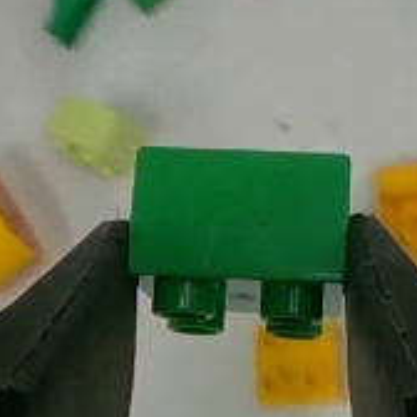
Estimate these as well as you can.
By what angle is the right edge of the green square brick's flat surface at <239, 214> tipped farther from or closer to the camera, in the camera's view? 4 degrees closer to the camera
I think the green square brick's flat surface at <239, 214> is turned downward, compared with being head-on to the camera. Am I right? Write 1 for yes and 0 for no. 0
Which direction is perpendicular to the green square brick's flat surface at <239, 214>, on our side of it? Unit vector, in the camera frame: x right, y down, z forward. (-0.09, -0.21, -0.97)
